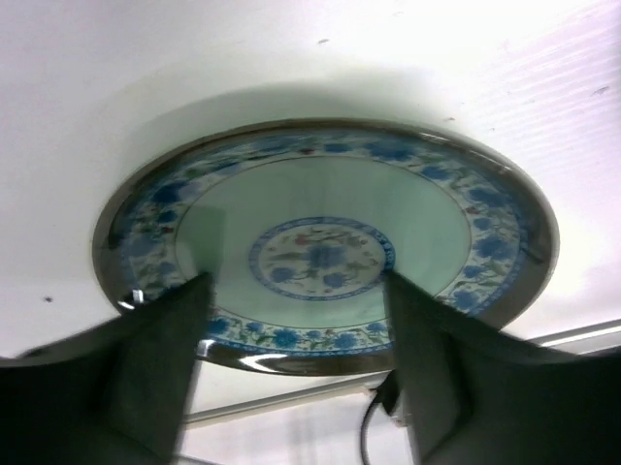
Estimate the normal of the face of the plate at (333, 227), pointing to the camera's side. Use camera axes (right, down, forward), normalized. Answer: x=0.04, y=0.72, z=-0.69
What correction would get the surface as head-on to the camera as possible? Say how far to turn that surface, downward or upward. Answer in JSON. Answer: {"turn": "up", "degrees": 46}
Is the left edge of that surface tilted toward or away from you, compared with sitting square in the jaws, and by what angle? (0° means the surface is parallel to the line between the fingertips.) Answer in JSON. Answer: {"direction": "toward", "degrees": 2}
